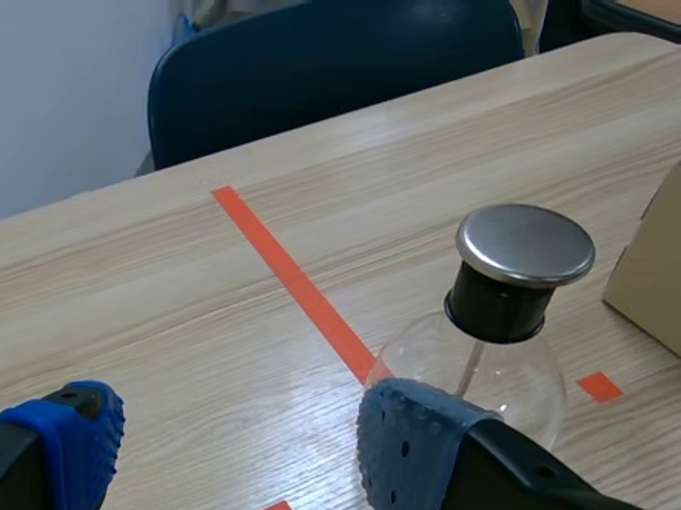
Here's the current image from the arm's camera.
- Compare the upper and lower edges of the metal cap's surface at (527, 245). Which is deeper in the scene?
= upper
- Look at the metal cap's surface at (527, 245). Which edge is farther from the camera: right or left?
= right
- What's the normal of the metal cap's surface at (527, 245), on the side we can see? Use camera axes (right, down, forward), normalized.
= x=0.09, y=-0.77, z=-0.64
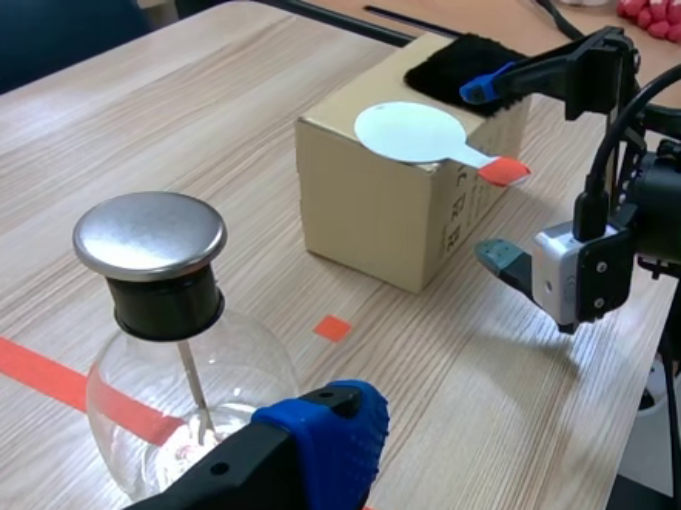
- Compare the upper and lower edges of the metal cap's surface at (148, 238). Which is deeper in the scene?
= upper
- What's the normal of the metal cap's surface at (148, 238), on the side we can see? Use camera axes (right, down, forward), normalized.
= x=0.03, y=-0.76, z=-0.65
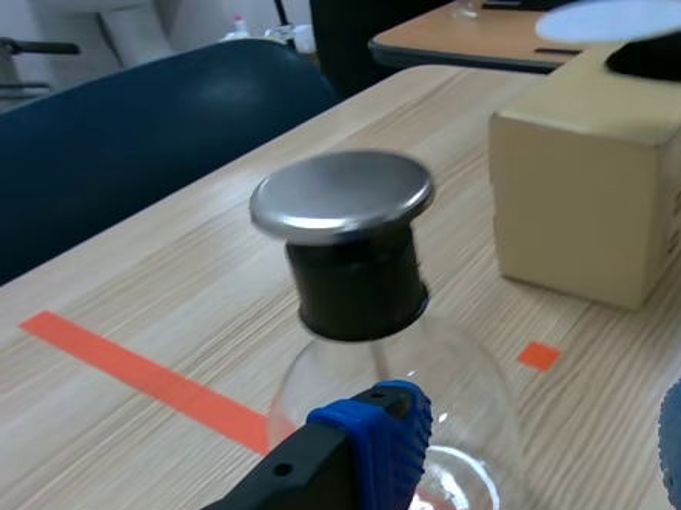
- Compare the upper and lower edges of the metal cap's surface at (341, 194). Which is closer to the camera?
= lower
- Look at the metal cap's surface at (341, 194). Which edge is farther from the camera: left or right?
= left
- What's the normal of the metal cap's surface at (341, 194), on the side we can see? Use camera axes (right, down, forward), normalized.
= x=-0.17, y=-0.84, z=-0.52
